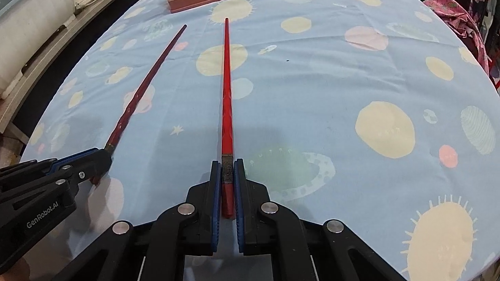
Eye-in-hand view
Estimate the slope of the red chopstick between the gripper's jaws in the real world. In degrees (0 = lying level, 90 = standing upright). 2°
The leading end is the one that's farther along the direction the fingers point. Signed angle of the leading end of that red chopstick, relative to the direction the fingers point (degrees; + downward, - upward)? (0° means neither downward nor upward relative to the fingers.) -35
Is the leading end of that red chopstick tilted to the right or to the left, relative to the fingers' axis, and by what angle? Left by 1°
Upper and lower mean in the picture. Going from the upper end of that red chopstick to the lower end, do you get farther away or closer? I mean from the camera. Closer
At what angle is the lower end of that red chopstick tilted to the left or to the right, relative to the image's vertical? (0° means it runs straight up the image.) 0°
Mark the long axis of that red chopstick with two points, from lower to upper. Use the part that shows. column 227, row 218 and column 226, row 18
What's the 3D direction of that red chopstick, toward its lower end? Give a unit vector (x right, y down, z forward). (0.07, 0.83, -0.55)
